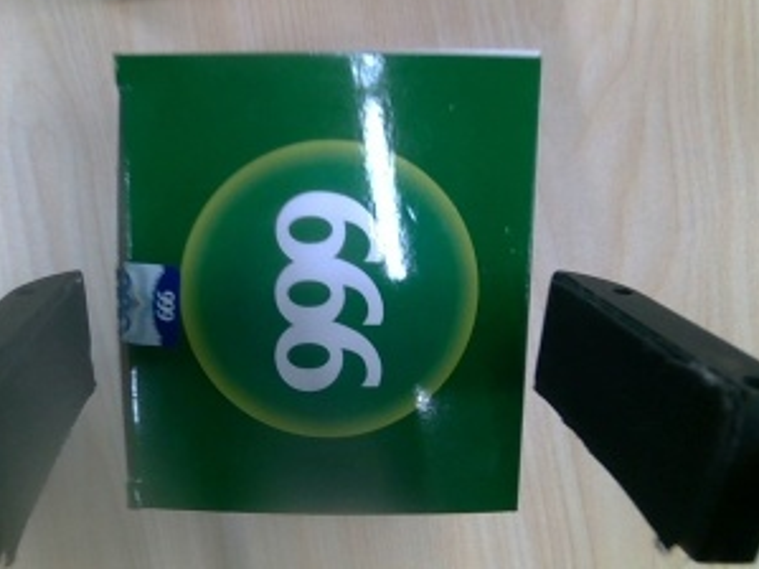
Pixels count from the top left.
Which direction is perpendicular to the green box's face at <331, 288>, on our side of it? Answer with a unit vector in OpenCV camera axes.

(0.17, 0.16, -0.97)

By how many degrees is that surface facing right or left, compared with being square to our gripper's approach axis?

Left by 2°

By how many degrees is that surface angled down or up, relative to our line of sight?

Down by 9°

